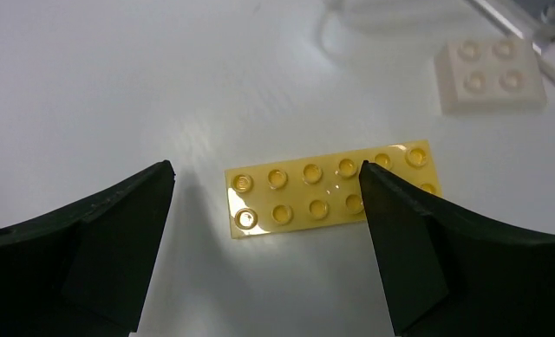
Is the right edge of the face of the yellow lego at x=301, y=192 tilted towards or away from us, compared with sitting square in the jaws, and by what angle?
towards by 4 degrees
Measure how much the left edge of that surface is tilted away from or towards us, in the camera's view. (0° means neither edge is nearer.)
0 degrees
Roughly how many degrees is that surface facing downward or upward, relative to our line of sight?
up by 4 degrees
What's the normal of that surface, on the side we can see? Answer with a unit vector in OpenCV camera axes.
(-0.07, -0.14, -0.99)
